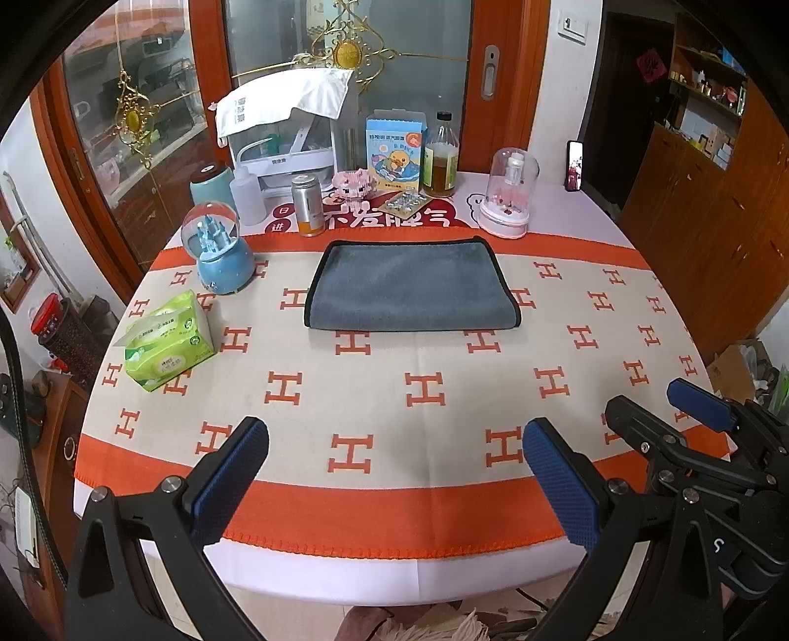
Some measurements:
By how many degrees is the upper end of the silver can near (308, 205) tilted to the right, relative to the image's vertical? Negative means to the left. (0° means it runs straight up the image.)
-7
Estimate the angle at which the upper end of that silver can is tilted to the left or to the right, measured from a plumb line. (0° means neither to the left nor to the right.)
right by 3°
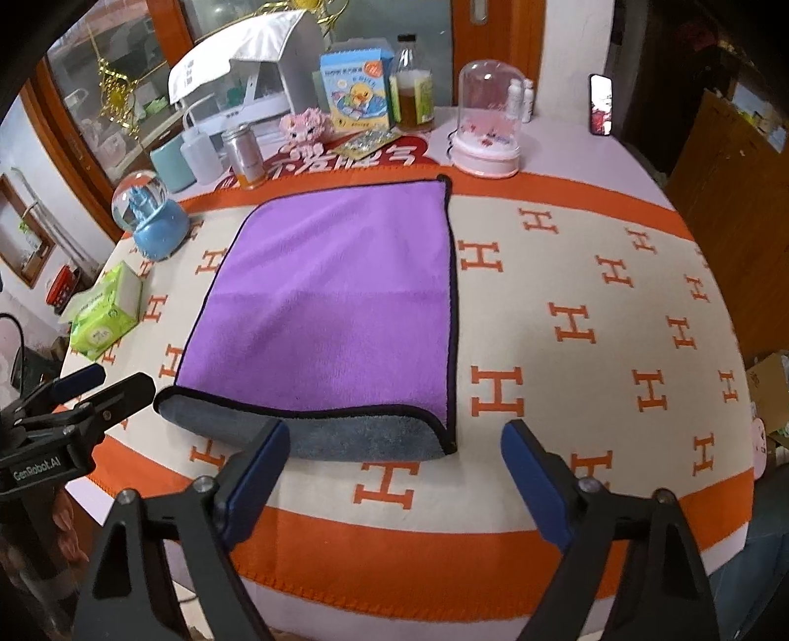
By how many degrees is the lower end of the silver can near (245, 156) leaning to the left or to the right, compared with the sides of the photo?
right by 19°
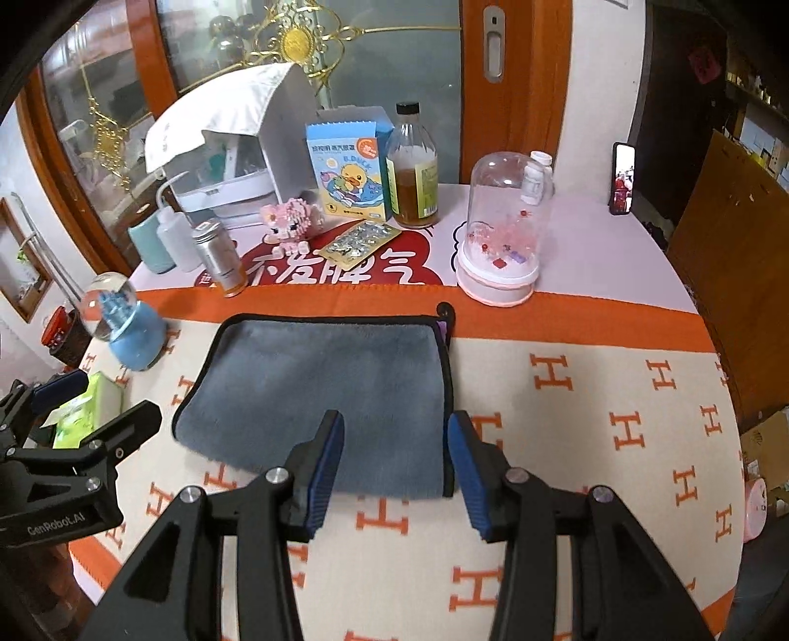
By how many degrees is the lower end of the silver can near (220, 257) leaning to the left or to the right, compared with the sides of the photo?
right by 26°
